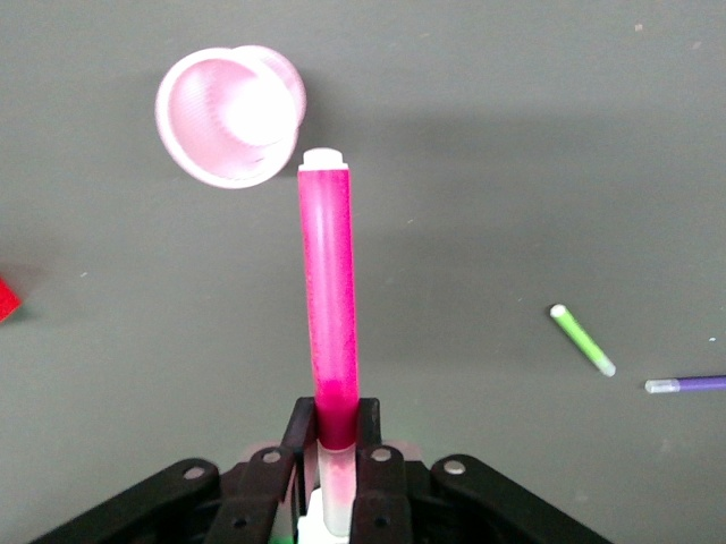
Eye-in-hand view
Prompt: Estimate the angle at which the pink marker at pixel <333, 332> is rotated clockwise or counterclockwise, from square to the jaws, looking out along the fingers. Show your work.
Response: Ends: lower <343, 535>; upper <323, 148>
Axis, upper to lower (right, down, forward): (0.03, 0.98, 0.20)
Fingers: (0.01, -0.08, 1.00)
Result: 1° counterclockwise

